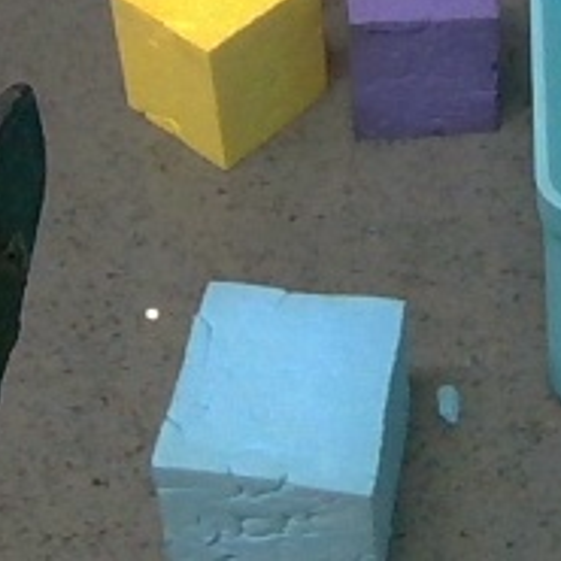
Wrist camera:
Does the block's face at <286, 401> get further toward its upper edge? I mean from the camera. yes
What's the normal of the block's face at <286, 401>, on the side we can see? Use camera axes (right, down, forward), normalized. x=-0.09, y=-0.63, z=-0.77
